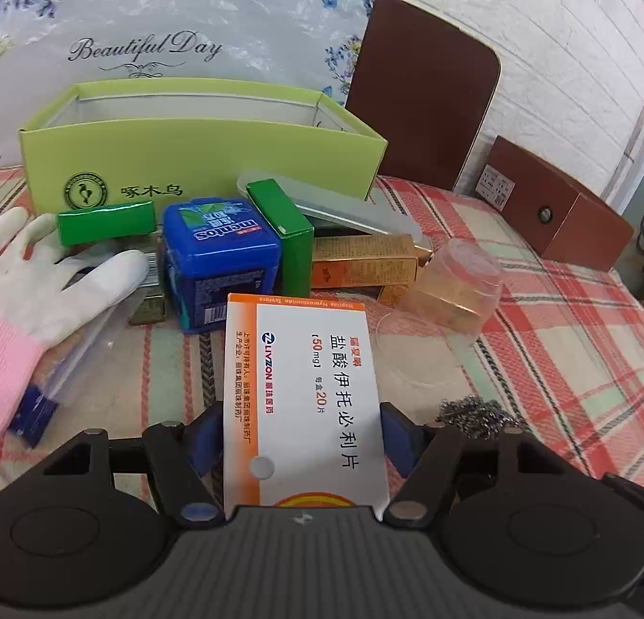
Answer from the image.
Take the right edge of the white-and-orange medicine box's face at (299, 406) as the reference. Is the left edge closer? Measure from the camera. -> yes
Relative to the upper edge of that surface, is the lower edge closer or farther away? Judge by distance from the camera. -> closer
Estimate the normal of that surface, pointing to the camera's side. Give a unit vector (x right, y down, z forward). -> [0.25, -0.50, -0.83]
